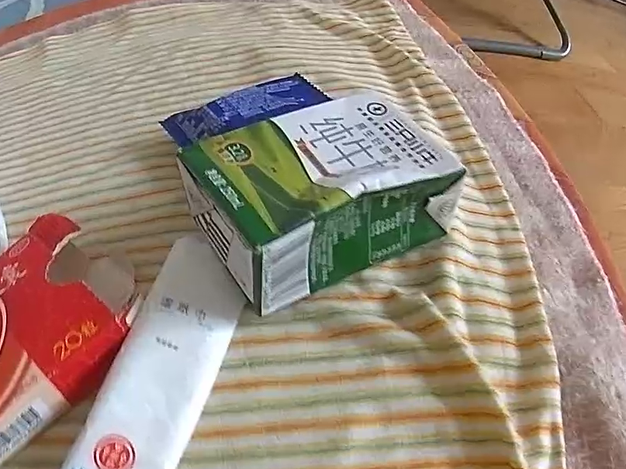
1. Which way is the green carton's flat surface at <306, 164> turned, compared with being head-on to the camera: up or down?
Up.
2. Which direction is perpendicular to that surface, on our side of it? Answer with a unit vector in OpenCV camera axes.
[0.09, -0.68, -0.73]
